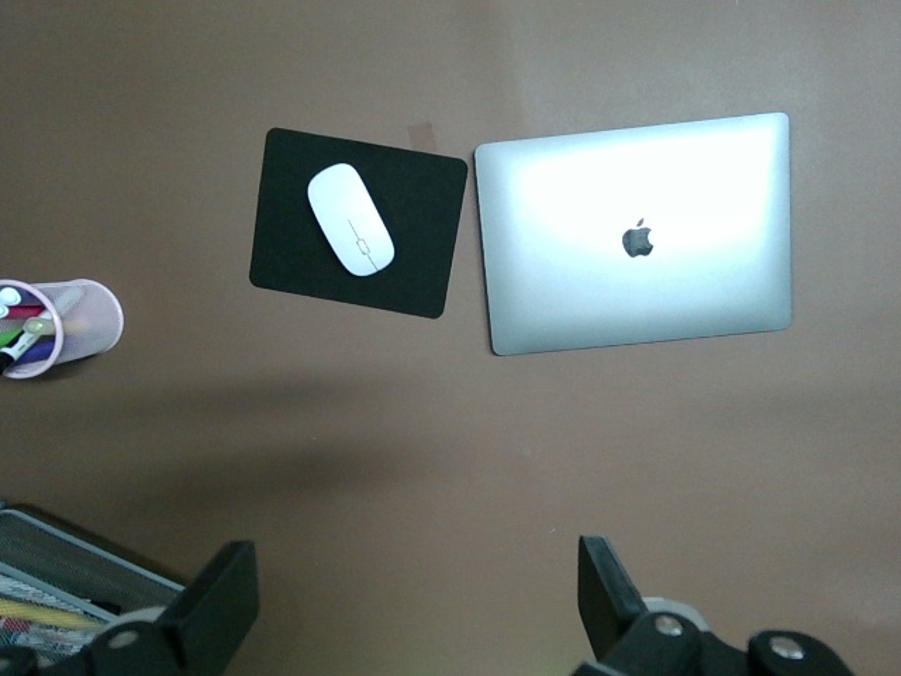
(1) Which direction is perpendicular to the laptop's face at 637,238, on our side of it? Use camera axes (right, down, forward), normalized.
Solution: (-0.05, 0.14, -0.99)
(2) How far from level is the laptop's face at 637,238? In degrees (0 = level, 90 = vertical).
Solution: 0°
